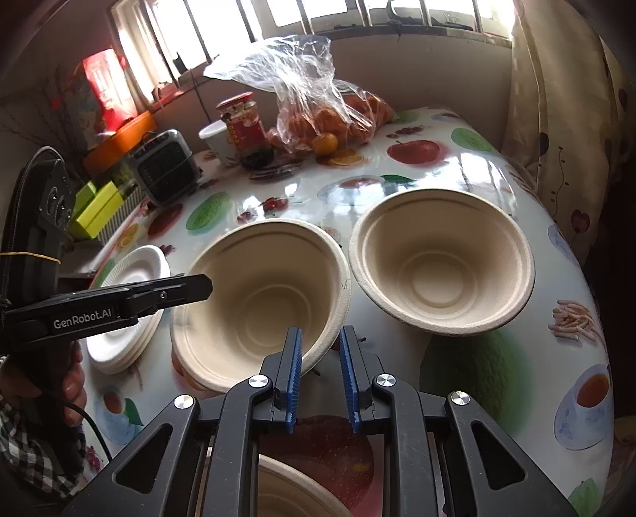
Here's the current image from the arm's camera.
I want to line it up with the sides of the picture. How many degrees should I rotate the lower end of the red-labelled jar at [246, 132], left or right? Turn it left by 21°.
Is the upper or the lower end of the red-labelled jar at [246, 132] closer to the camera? Upper.
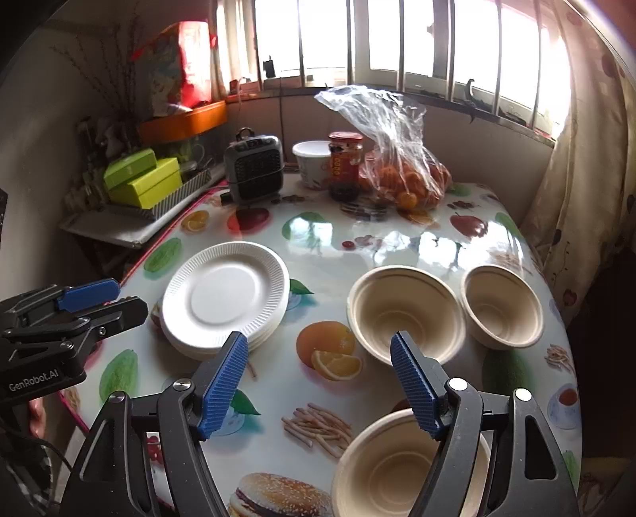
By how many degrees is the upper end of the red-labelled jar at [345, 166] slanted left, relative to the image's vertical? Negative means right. -3
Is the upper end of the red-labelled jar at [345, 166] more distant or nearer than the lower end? Nearer.
